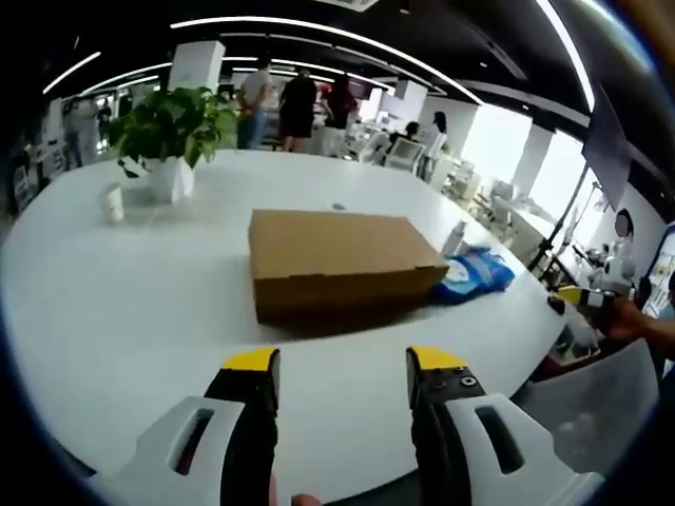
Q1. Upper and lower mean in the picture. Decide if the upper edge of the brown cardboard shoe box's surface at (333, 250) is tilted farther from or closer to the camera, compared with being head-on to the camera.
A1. farther

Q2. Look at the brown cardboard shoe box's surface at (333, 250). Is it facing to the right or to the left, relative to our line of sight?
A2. right

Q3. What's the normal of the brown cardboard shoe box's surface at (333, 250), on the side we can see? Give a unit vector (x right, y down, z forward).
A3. x=0.21, y=-0.77, z=-0.60

